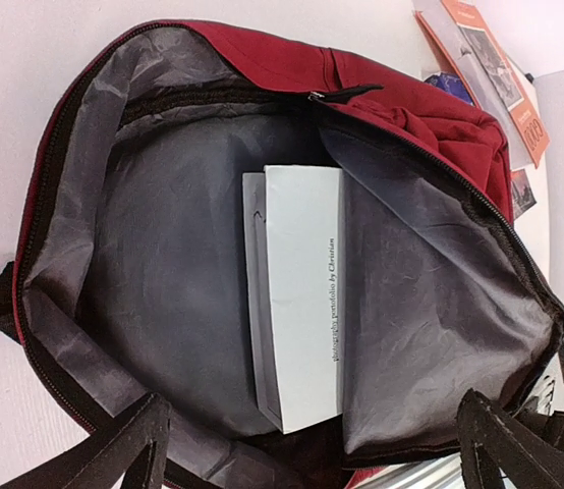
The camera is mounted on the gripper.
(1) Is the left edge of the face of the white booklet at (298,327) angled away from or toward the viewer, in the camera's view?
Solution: Toward the viewer
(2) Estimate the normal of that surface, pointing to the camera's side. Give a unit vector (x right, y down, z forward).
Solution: (0.42, 0.00, -0.91)
